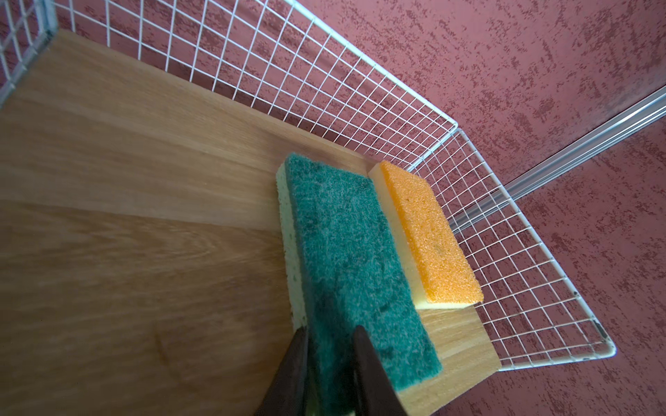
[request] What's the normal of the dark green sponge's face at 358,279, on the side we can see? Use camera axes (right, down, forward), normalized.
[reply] x=0.51, y=-0.55, z=-0.66
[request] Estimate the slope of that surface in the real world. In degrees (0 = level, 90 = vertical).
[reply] 5°
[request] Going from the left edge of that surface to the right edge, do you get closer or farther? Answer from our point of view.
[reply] farther
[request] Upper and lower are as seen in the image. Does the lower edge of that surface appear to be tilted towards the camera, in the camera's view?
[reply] yep
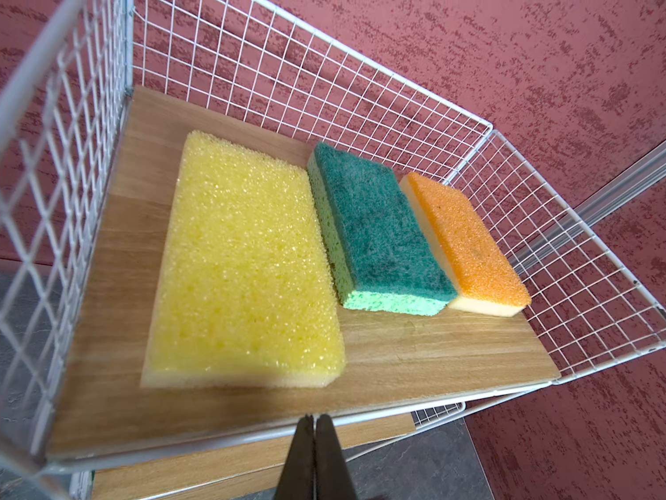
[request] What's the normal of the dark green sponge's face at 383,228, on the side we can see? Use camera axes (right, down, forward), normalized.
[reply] x=0.45, y=-0.64, z=-0.62
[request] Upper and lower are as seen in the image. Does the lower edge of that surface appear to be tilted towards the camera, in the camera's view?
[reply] yep
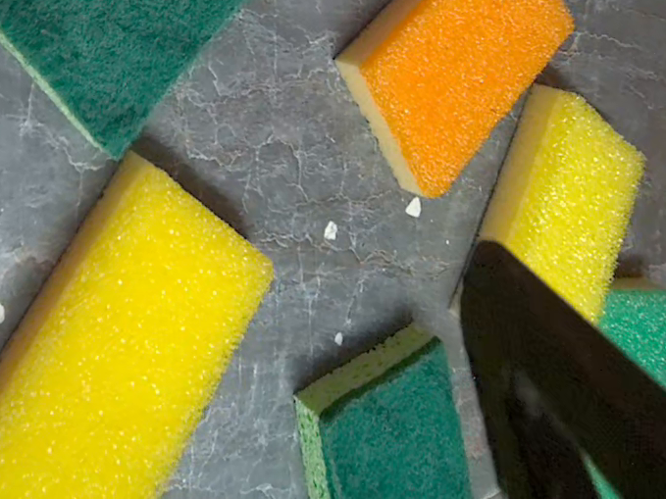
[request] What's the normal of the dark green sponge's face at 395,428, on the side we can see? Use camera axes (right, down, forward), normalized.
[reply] x=0.62, y=0.30, z=-0.72
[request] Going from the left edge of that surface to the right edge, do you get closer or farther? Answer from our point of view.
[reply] farther
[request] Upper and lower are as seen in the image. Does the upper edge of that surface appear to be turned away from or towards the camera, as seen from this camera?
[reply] towards the camera
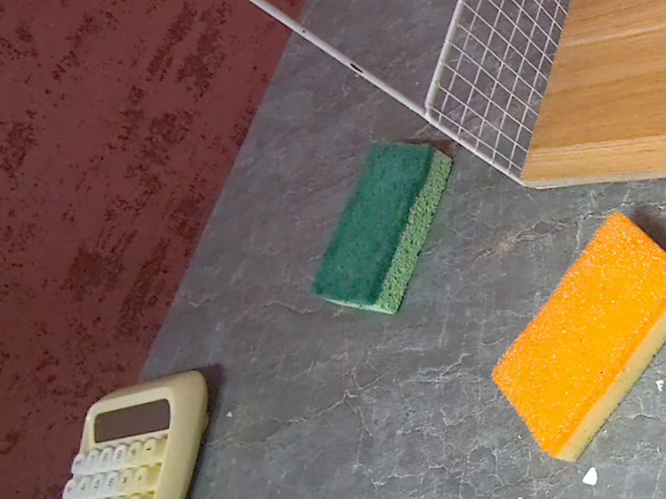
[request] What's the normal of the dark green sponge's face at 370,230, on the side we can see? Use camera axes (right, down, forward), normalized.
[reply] x=-0.81, y=-0.35, z=-0.47
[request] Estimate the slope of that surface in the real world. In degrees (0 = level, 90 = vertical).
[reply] 2°
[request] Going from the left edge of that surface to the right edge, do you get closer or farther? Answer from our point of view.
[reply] closer
